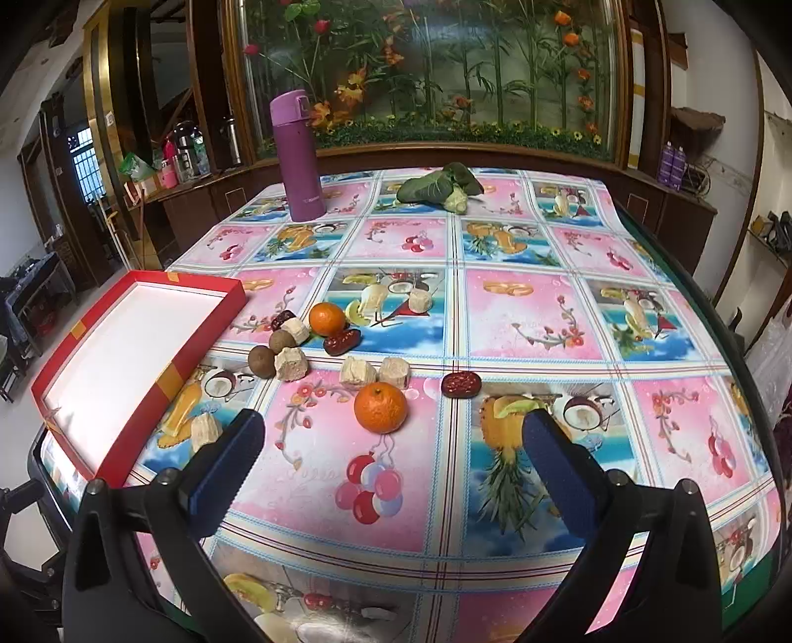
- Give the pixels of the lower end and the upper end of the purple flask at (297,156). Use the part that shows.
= (310,220) and (286,92)
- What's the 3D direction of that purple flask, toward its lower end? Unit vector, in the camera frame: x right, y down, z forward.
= (0.06, 0.73, 0.68)
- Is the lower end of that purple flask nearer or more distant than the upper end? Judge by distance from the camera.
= More distant
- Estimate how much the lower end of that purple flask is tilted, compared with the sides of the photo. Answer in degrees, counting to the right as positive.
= 11
